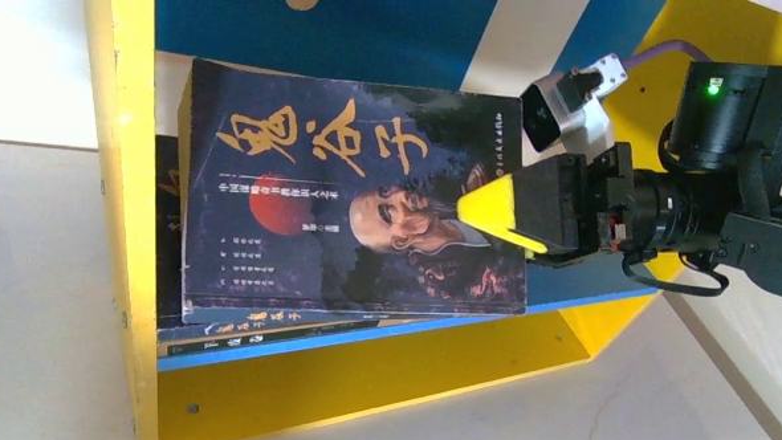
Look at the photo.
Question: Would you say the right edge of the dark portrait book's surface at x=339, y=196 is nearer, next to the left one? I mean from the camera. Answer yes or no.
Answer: No.

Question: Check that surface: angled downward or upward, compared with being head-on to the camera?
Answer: Up.

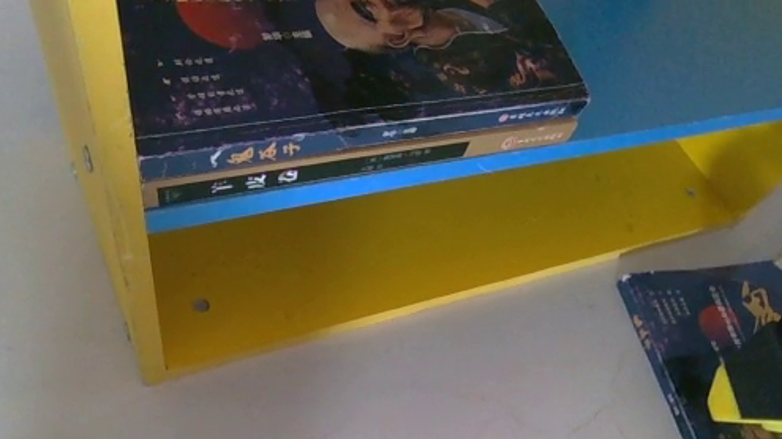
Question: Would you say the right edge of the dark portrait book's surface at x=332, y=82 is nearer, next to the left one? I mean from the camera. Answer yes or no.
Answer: No.

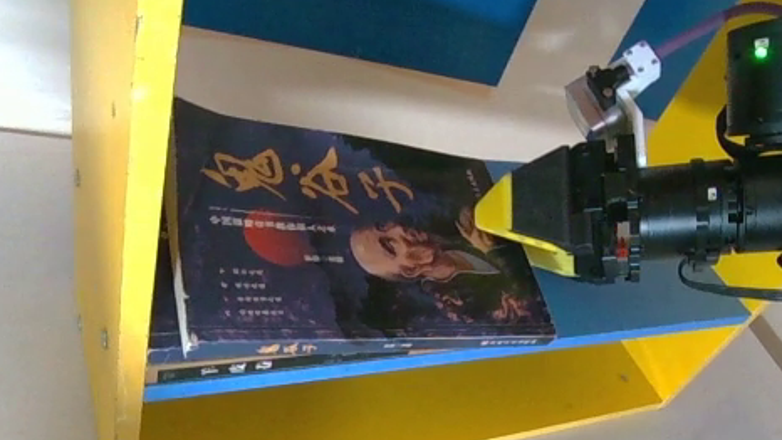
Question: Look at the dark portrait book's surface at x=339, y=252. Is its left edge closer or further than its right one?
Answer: Closer.

